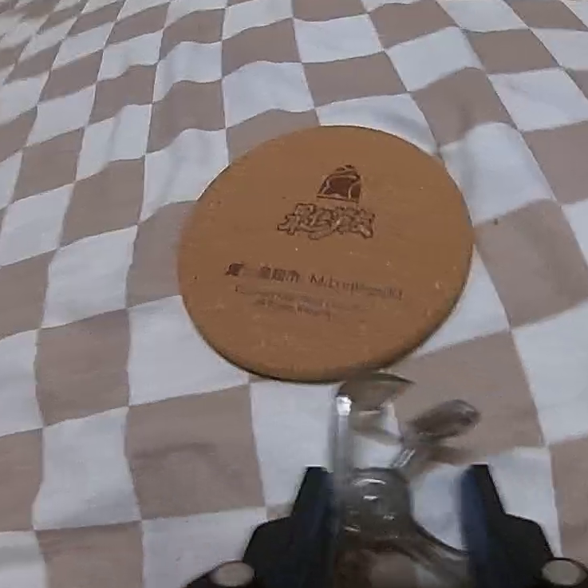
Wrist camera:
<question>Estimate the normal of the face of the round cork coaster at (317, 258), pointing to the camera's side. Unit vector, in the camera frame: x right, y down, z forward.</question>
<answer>x=-0.21, y=-0.47, z=-0.86</answer>
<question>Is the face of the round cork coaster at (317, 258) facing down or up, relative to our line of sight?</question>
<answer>up</answer>
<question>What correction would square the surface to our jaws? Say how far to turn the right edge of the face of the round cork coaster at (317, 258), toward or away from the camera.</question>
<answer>turn it away from the camera by 2 degrees</answer>
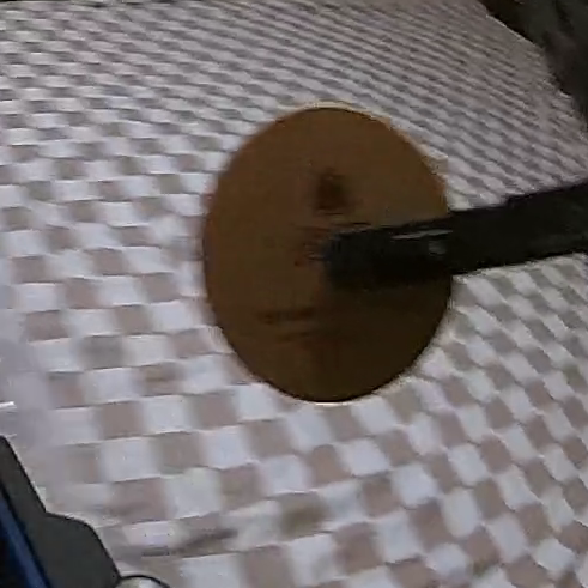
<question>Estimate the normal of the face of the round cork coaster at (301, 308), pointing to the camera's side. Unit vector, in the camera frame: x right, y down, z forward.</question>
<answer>x=-0.09, y=-0.22, z=-0.97</answer>
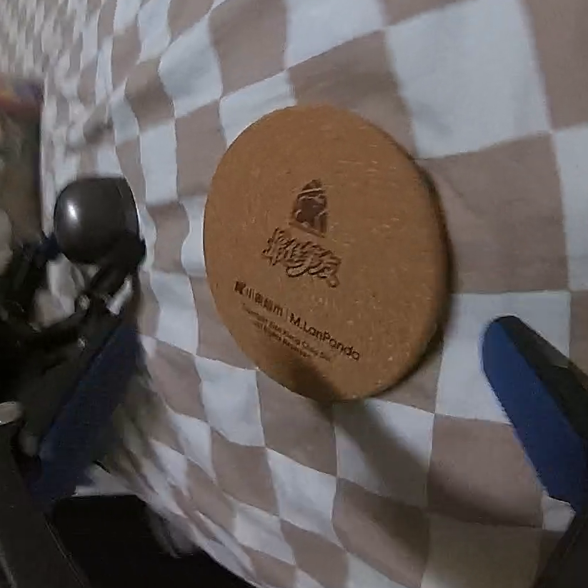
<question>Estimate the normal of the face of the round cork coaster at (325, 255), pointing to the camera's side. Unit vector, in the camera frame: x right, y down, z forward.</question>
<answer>x=-0.68, y=0.20, z=-0.70</answer>
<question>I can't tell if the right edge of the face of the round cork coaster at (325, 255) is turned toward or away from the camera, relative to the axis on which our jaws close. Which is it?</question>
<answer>toward the camera</answer>
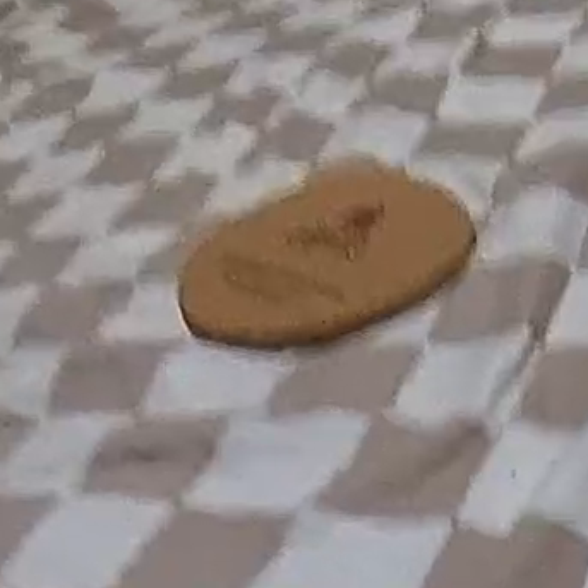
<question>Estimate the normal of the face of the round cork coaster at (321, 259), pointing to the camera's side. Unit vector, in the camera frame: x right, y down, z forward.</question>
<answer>x=-0.32, y=-0.78, z=-0.54</answer>
